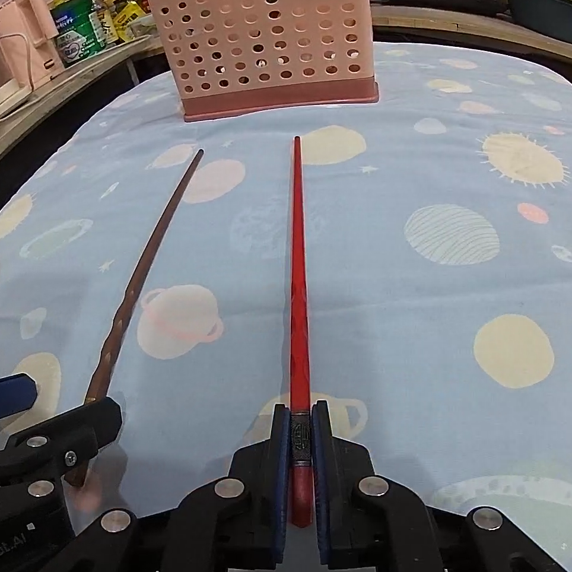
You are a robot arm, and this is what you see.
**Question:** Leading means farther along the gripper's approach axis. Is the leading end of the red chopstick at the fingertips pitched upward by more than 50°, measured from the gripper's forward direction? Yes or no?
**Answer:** No.

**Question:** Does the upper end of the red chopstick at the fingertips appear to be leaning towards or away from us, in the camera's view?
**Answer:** Away from us.

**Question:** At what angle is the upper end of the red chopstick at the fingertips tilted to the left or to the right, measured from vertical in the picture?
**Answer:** To the left by 1°.

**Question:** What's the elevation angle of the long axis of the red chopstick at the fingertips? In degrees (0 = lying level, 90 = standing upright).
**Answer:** 3°.

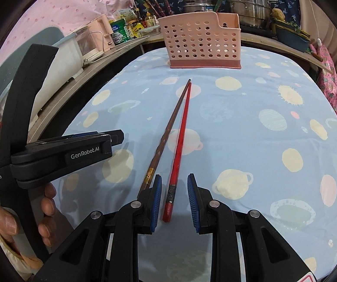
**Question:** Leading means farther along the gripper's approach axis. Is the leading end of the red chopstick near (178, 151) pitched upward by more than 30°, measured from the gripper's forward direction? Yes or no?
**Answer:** Yes.

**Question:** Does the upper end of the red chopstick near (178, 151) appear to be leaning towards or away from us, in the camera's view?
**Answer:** Away from us.

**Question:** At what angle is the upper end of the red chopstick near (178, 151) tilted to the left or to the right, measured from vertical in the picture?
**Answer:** To the right by 10°.

